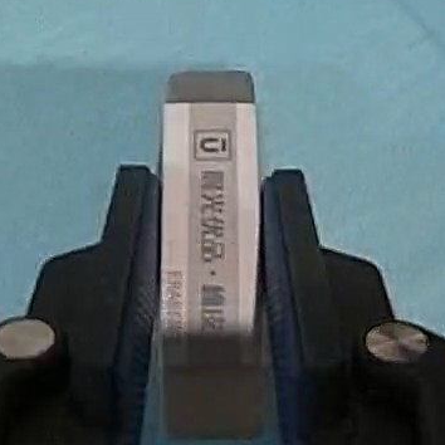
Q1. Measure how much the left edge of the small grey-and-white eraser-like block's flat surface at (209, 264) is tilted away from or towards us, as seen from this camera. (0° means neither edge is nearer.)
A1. Away by 2 deg

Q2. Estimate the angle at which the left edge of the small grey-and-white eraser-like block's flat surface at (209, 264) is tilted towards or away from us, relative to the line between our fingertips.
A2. Away by 2 deg

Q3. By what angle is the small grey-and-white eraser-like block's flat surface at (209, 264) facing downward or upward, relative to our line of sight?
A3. Up by 11 deg

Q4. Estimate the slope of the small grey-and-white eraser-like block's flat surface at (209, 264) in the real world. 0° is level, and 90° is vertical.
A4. 8 deg

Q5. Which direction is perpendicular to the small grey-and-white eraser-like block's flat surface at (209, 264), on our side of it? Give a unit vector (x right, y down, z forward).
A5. [-0.02, -0.25, -0.97]

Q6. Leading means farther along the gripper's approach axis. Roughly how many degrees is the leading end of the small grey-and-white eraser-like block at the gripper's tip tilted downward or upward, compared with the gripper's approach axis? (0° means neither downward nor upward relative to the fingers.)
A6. Up by 44 deg

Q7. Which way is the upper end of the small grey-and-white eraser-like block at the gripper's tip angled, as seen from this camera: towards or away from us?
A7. Away

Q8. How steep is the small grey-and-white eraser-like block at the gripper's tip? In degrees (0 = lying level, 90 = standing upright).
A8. 5 deg

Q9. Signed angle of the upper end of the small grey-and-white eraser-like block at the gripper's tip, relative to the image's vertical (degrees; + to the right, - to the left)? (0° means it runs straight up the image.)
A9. -1

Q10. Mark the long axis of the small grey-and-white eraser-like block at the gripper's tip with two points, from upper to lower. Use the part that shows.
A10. (208, 71) and (211, 438)

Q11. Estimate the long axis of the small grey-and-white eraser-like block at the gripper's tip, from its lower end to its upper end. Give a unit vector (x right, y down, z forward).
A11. [-0.01, -0.97, 0.25]

